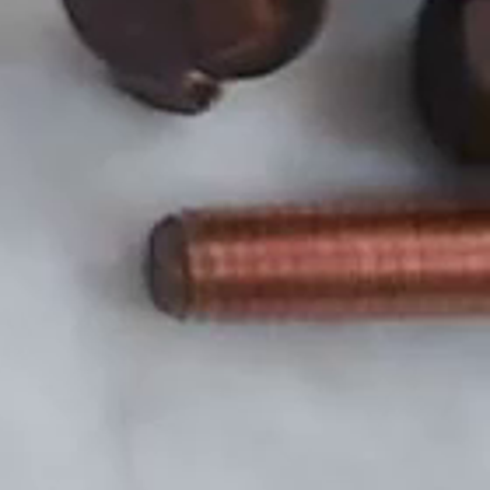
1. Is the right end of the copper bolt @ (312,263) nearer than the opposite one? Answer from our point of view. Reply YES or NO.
NO
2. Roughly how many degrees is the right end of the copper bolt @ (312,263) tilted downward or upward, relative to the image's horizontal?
0°
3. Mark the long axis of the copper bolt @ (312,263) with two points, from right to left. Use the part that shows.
(489,262) and (148,264)
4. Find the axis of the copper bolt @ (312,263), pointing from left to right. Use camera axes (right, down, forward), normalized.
x=0.97, y=-0.01, z=0.24
